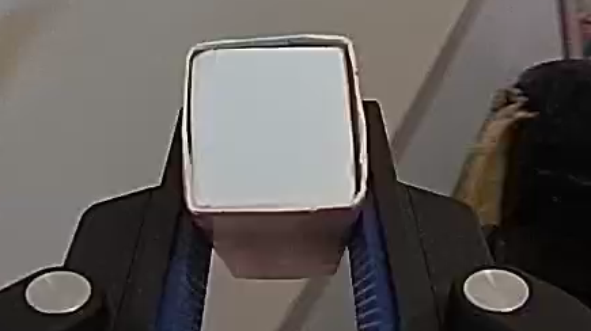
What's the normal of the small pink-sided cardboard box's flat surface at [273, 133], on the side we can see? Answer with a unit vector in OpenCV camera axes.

(0.01, -0.46, -0.89)

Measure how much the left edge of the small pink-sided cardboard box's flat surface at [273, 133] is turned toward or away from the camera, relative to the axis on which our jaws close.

1° away

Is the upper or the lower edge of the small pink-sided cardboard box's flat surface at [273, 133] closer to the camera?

lower

